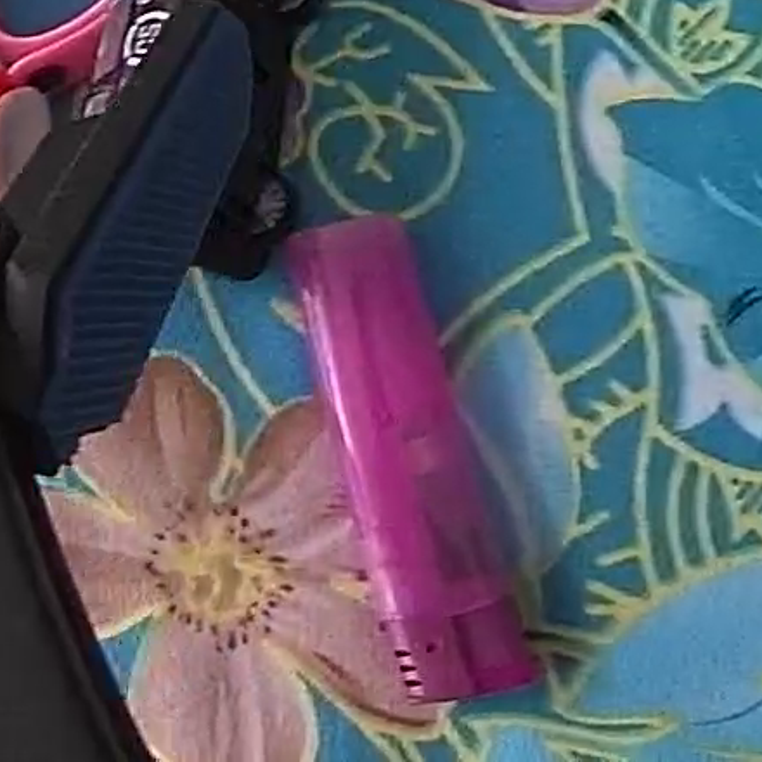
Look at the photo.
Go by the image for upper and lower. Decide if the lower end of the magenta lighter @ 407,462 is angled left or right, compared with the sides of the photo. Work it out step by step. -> Ends: lower 485,697; upper 341,219
Result: Right
